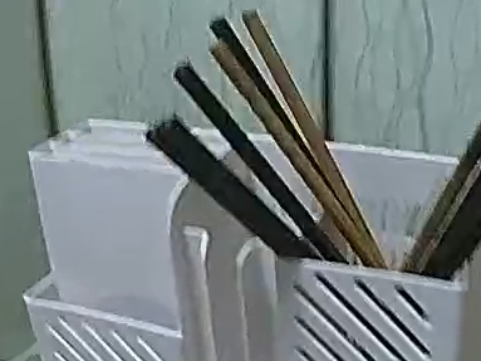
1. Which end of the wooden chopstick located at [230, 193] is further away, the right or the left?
Right
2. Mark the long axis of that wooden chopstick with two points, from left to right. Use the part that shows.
[154, 122] and [306, 263]
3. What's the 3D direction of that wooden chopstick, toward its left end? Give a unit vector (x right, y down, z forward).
(-0.63, -0.60, -0.49)
